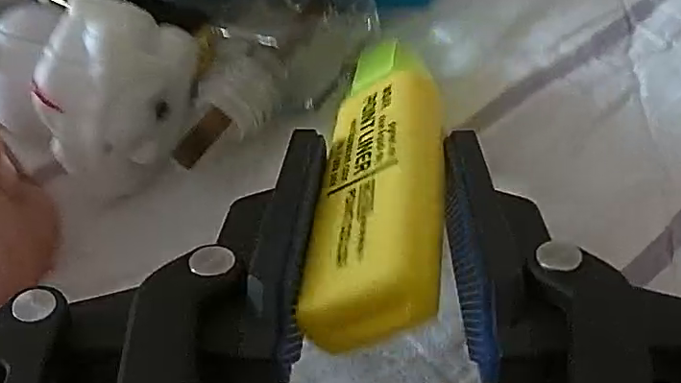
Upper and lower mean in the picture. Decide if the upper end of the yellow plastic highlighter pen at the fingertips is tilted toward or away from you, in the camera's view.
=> away
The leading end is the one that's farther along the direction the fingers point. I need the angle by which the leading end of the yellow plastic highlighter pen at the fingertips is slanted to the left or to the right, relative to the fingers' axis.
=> right by 7°
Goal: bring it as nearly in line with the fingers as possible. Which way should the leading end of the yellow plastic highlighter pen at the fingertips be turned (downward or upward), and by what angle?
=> turn it down by 11°
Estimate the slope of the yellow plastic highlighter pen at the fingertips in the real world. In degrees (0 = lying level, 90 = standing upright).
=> 17°
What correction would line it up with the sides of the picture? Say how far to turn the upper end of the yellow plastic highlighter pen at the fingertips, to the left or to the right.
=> turn it left by 9°
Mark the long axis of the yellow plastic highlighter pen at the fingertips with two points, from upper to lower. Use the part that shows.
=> [408, 43] and [356, 359]
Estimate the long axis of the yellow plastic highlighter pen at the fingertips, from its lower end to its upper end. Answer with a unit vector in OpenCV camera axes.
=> (0.17, -0.69, 0.71)
